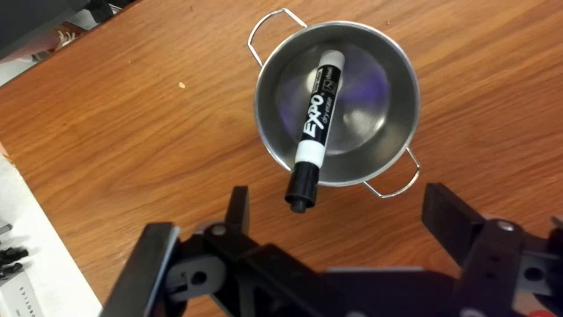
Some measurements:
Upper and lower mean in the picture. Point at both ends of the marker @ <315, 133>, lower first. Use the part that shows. <298, 212> and <333, 50>
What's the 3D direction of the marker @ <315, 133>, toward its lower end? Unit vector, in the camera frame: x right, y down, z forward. (-0.23, 0.85, -0.47)
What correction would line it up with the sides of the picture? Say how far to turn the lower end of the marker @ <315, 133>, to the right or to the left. turn it right by 12 degrees
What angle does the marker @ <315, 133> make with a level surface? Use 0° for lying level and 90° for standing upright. 44 degrees
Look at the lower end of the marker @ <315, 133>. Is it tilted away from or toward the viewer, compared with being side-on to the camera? toward
